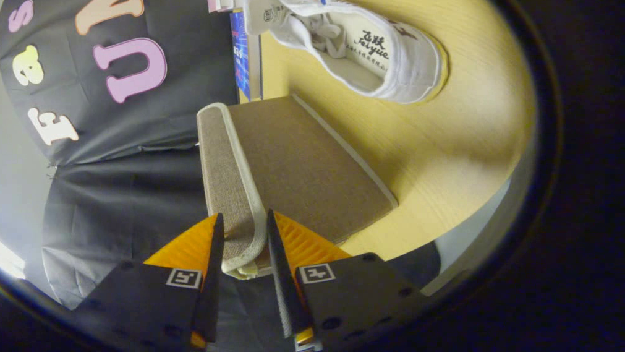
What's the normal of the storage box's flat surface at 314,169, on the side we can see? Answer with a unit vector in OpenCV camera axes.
(0.20, -0.61, -0.77)
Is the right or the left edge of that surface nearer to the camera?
left
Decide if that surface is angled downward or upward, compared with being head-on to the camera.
up
